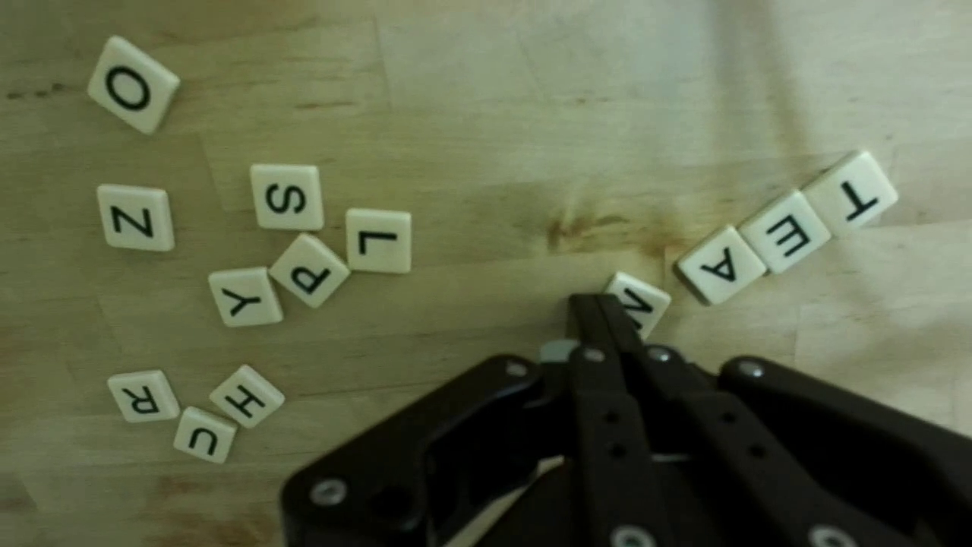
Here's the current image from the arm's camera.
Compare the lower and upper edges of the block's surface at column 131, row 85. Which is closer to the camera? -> Upper.
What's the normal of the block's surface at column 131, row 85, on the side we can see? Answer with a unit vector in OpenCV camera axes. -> x=-0.04, y=0.41, z=-0.91
